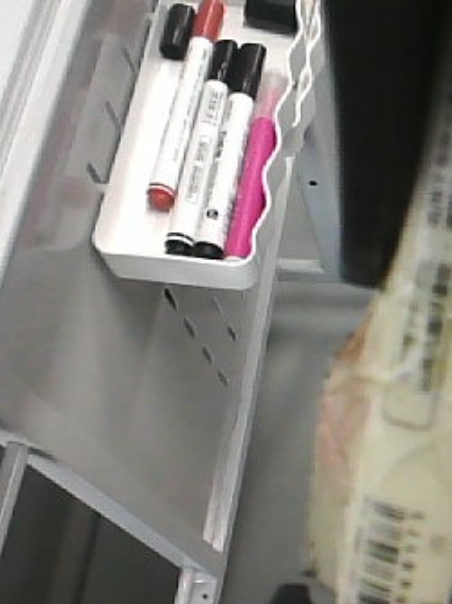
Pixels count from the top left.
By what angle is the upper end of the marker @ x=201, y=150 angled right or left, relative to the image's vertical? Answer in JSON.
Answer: {"direction": "right", "degrees": 13}
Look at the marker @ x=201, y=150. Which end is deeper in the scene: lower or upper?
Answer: Upper.
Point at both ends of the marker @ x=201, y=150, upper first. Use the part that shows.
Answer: x=226, y=39 and x=177, y=255
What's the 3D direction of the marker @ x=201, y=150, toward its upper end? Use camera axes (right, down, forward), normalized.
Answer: [0.19, -0.87, 0.45]
